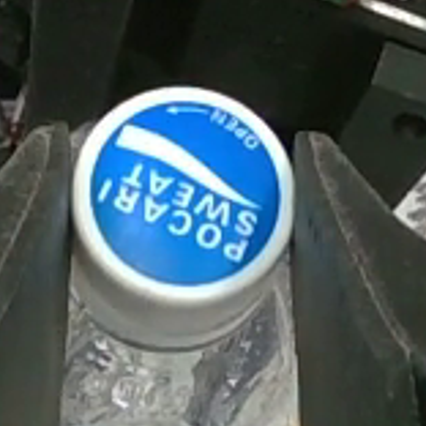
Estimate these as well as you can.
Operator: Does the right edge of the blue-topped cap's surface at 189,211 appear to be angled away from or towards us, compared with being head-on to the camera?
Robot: away
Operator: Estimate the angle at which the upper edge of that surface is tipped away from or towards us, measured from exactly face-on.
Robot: away by 18 degrees
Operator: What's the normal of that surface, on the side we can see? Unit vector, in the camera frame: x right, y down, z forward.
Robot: x=0.21, y=-0.30, z=-0.93
